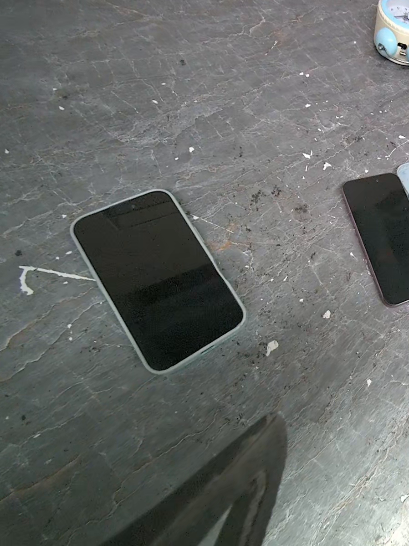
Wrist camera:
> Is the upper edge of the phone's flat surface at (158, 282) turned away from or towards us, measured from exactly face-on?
Away.
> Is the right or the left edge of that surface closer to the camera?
Right.
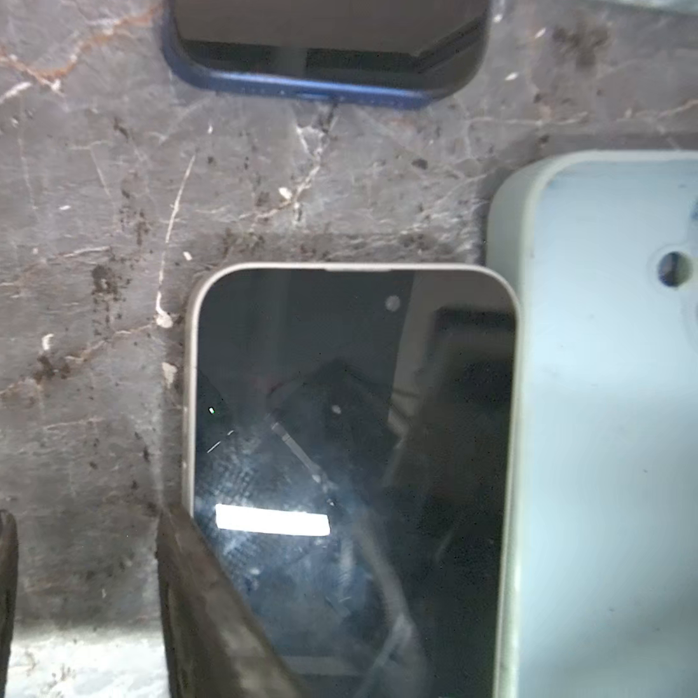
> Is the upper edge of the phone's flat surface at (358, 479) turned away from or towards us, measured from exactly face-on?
Towards.
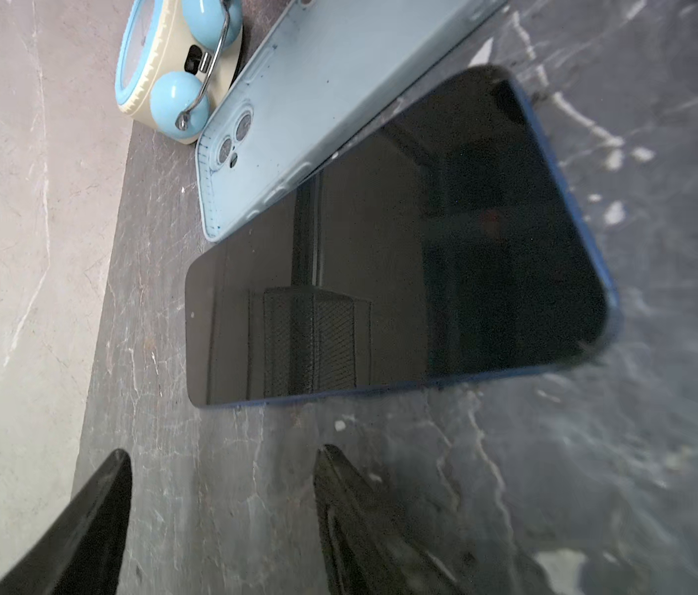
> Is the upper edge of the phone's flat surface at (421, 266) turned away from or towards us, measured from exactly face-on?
Away.
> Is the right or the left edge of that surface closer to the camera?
Right.
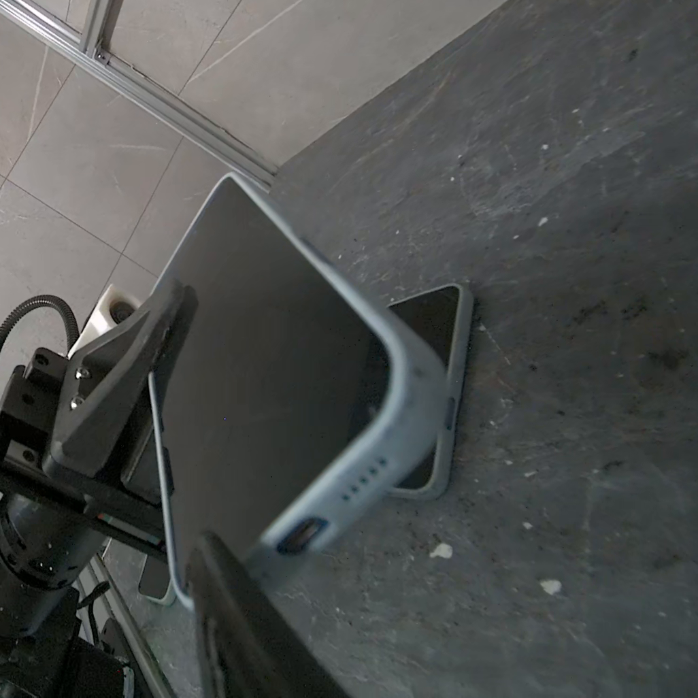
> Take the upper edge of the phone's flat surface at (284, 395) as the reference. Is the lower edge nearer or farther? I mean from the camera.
Nearer.
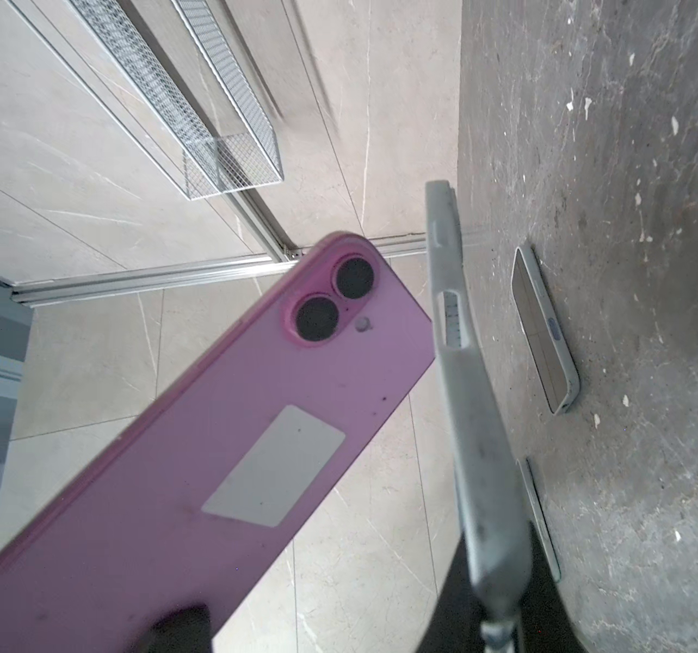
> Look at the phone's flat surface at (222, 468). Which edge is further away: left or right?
Right.
